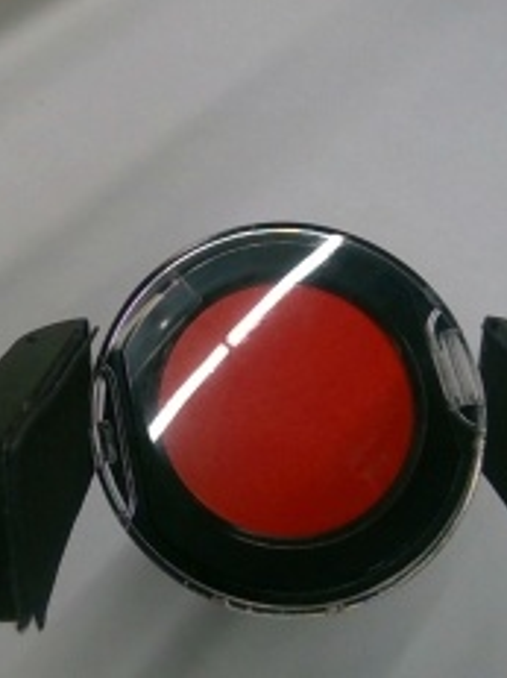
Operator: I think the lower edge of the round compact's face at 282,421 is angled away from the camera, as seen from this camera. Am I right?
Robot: Nope.
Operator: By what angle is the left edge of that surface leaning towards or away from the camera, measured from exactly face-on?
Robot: Towards the camera by 7 degrees.
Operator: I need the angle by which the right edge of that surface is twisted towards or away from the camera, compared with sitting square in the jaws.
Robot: Away from the camera by 1 degree.
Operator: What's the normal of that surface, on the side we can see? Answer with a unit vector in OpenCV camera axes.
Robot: x=0.08, y=-0.27, z=-0.96
